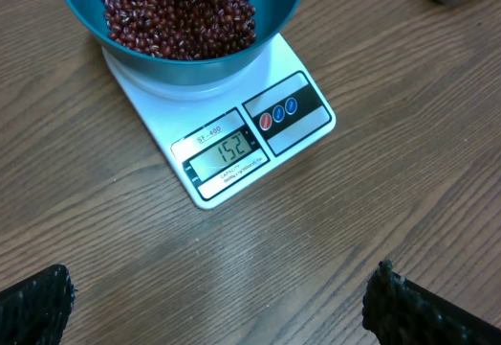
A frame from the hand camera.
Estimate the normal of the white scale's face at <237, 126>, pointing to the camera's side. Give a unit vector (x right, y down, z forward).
x=0.23, y=-0.14, z=-0.96
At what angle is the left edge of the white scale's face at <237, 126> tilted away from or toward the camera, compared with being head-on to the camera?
toward by 12°
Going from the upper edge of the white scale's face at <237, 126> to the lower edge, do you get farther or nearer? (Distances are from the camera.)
nearer
